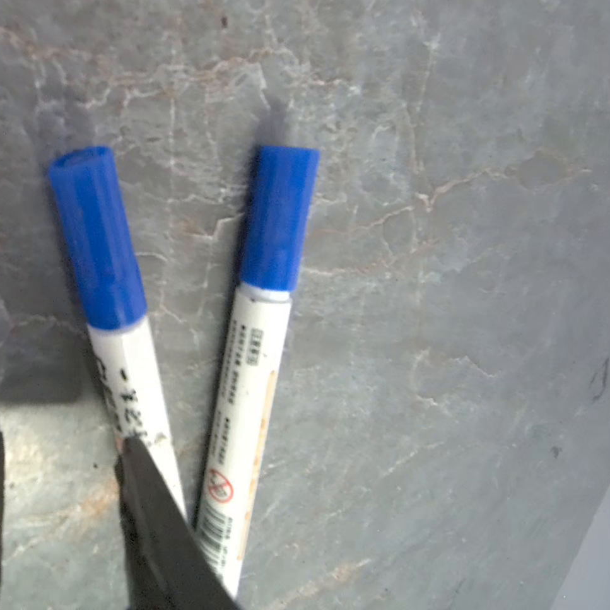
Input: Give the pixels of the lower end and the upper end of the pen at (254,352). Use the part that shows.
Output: (212,586) and (290,147)
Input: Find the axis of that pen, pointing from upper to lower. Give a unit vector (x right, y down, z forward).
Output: (-0.21, 0.94, 0.29)
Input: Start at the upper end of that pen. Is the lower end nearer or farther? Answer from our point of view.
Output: farther
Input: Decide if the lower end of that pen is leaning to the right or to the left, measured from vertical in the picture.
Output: to the left
